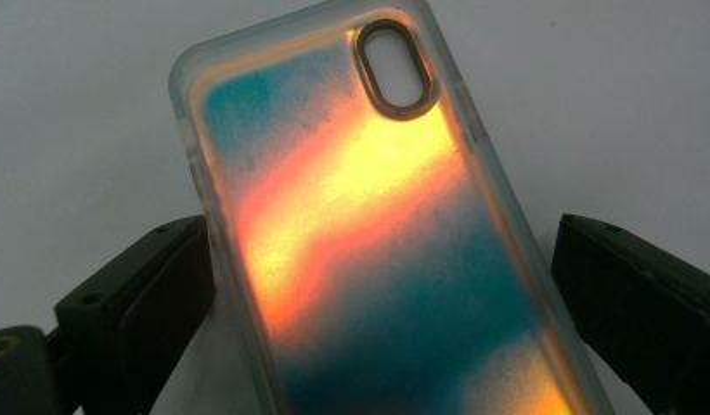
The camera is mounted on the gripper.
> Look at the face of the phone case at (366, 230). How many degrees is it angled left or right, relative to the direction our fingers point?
Right by 1 degree.
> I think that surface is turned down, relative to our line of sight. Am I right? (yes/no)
No.
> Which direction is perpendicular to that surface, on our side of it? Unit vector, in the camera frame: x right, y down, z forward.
x=0.04, y=-0.24, z=-0.97
